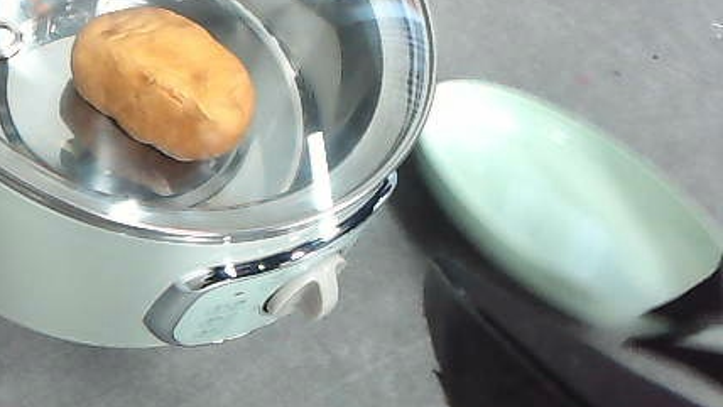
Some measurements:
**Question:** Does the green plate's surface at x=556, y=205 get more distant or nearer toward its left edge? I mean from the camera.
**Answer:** nearer

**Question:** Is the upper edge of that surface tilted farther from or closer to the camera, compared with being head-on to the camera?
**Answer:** farther from the camera

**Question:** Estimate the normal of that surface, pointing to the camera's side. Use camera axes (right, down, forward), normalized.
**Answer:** (0.42, -0.47, -0.78)

